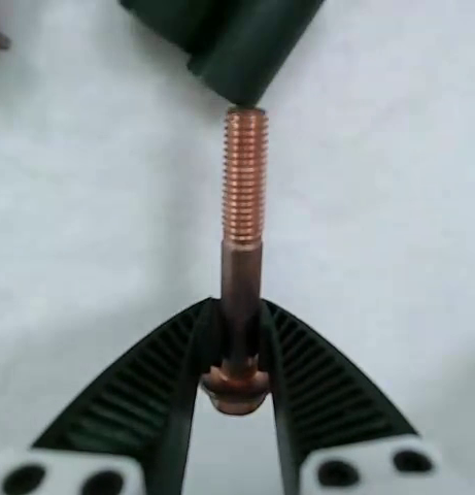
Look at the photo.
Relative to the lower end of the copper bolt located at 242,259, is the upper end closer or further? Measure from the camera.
Closer.
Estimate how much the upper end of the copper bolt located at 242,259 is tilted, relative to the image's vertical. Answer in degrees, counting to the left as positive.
-2
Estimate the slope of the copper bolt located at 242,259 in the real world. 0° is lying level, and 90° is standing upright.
1°.
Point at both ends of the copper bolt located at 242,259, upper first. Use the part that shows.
248,108 and 236,414
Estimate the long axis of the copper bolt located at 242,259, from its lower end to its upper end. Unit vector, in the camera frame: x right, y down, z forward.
x=0.03, y=-0.93, z=-0.37
